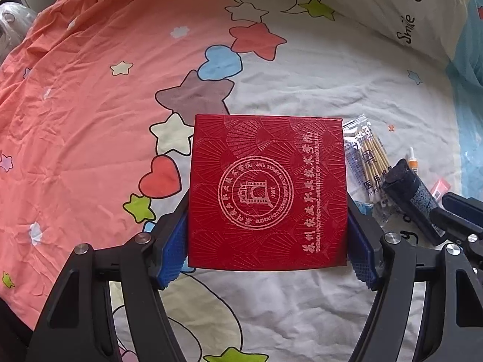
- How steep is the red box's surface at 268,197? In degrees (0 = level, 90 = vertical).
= 8 deg.
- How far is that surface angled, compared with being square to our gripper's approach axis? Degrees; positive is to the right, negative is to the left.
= 3
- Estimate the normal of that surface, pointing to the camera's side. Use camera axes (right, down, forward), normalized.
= [-0.05, -0.09, -1.00]
